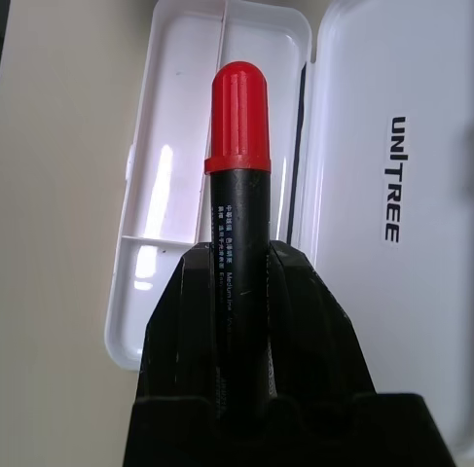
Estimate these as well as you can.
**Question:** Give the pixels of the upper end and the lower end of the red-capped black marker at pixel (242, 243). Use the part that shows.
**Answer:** (239, 62) and (245, 429)

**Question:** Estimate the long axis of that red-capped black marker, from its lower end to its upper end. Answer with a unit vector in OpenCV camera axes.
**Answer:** x=-0.01, y=-1.00, z=0.08

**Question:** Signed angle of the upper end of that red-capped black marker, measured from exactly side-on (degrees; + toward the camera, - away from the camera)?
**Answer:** -4

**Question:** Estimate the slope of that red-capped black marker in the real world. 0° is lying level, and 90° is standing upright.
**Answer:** 1°.

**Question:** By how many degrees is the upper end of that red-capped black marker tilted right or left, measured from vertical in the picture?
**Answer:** 1° left.

